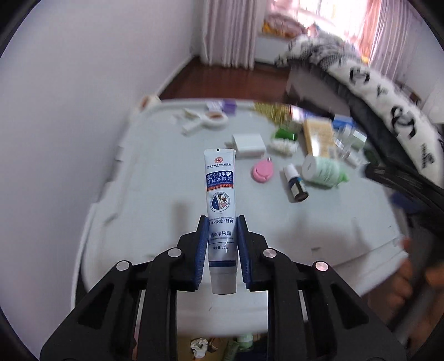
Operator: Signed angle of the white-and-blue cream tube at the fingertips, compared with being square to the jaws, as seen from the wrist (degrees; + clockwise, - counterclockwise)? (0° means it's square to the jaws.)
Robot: -2
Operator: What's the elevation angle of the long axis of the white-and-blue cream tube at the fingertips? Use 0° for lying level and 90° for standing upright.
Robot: 24°
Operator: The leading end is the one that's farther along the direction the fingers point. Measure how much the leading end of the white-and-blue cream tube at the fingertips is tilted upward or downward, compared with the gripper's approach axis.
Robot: 62° upward
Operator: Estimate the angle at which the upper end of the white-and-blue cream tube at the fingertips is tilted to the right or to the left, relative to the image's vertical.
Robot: 2° to the left
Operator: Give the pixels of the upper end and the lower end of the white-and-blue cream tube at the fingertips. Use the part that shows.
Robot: [219, 148] and [223, 294]
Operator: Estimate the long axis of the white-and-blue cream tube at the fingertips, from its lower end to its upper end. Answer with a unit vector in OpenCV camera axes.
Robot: (-0.03, -0.98, 0.22)
